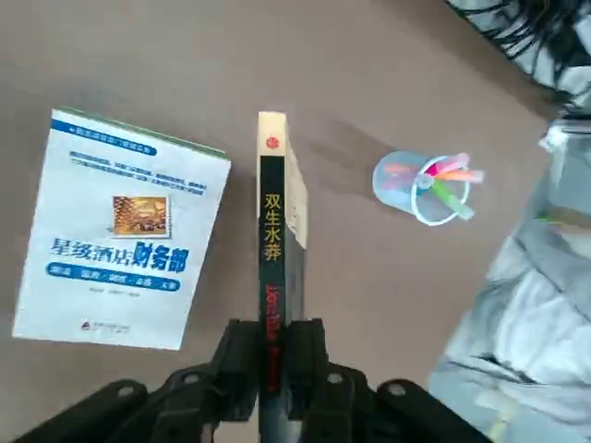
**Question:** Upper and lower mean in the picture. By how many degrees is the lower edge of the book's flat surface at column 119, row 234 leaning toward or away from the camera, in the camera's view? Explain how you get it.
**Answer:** Normal (right, down, forward): x=0.35, y=0.29, z=-0.89
Result: 19 deg away

